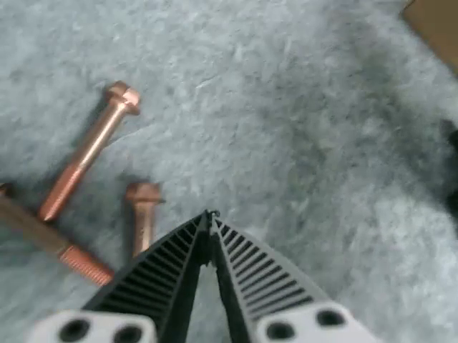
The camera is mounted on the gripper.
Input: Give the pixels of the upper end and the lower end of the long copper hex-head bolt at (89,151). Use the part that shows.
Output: (131,88) and (42,220)
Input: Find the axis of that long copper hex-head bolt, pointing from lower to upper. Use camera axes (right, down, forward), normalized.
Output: x=0.50, y=-0.85, z=0.16
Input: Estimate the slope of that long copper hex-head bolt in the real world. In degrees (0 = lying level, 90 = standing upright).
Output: 6 degrees
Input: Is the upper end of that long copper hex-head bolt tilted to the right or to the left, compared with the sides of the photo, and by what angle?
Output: right by 34 degrees
